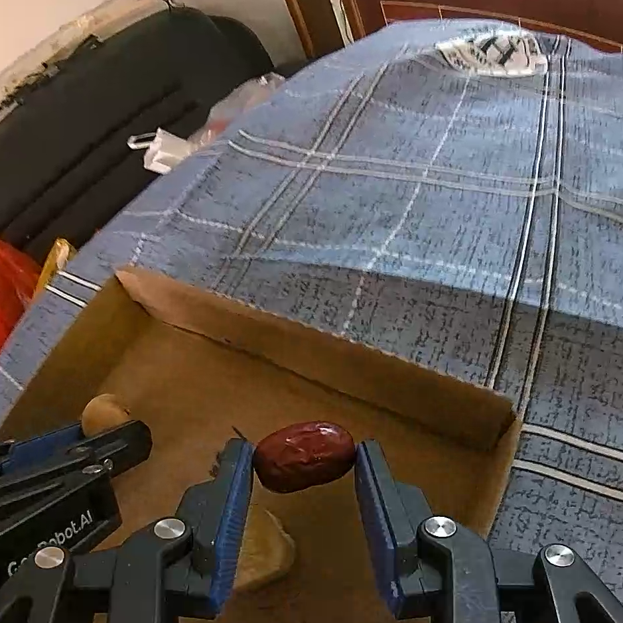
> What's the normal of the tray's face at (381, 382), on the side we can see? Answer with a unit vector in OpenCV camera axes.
x=-0.53, y=0.66, z=-0.53
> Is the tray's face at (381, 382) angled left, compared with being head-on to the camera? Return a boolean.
true
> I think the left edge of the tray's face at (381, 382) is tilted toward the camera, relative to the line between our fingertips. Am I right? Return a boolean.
false
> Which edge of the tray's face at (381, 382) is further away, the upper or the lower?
the lower edge
